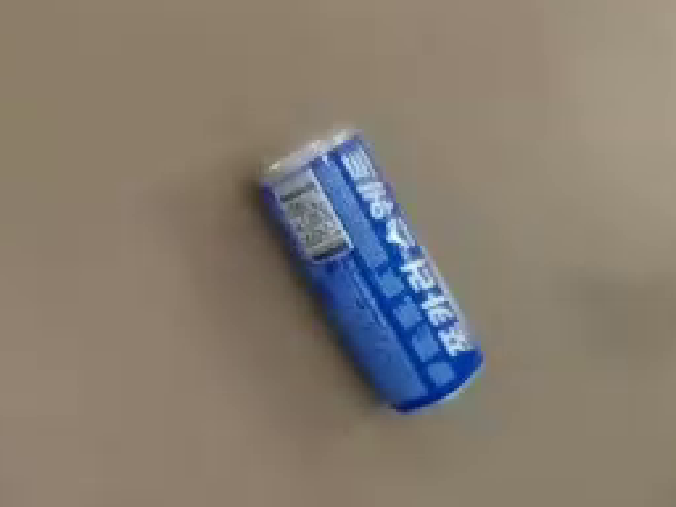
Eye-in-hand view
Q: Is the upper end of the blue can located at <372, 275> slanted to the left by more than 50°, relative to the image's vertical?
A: no
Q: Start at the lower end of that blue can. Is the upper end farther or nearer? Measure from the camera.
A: nearer
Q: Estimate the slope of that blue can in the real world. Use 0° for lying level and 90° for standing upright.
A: 5°
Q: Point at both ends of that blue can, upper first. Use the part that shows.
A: <302, 147> and <441, 403>
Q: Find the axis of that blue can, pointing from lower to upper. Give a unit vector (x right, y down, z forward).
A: x=-0.48, y=-0.87, z=-0.11
